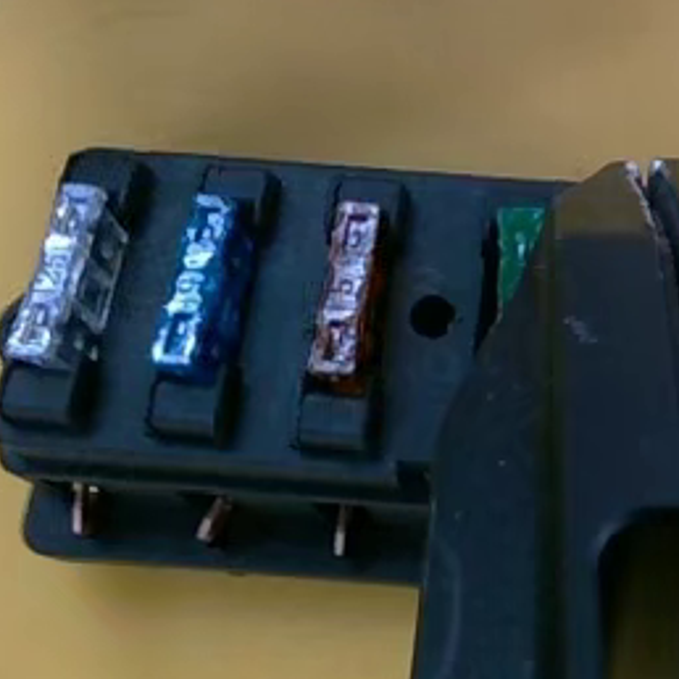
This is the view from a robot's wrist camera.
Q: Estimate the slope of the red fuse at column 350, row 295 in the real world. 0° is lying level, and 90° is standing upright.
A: 7°
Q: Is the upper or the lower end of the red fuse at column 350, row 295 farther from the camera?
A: upper
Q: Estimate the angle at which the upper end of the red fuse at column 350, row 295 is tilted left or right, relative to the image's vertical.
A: right by 10°
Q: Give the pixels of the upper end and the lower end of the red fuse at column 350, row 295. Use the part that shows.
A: column 366, row 203 and column 334, row 390
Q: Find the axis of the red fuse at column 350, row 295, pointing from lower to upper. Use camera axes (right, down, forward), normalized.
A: [0.15, -0.95, 0.26]
